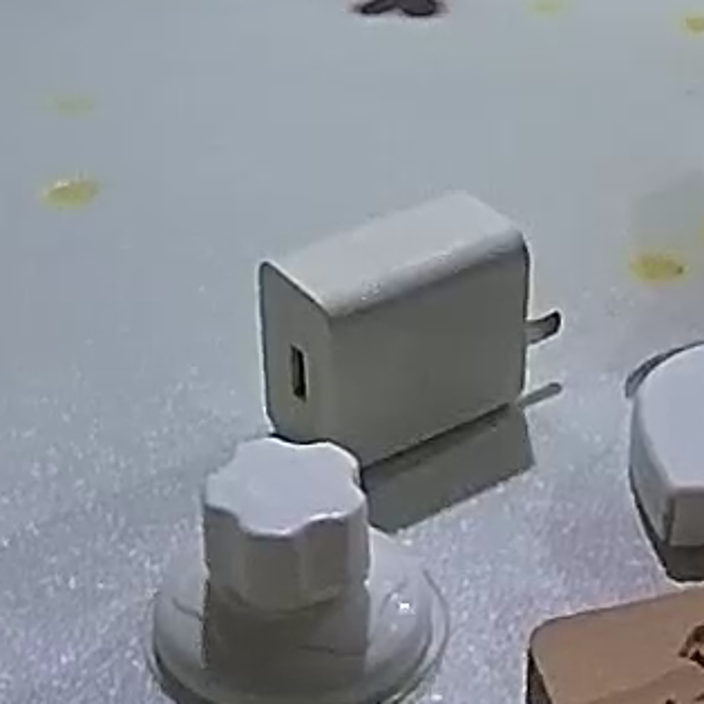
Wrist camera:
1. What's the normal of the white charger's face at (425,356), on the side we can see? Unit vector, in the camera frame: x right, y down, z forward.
[0.51, 0.44, -0.74]
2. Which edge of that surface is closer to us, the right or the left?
left
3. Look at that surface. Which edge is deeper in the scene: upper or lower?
lower
